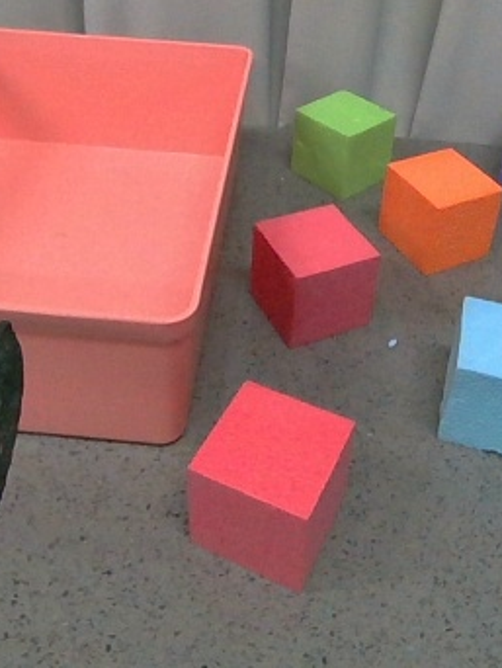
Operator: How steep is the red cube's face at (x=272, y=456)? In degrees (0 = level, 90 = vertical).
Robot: 1°
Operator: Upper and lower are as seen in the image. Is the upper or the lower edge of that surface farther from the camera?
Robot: the upper edge
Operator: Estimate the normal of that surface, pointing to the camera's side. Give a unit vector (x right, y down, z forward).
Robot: [0.04, -0.72, -0.69]
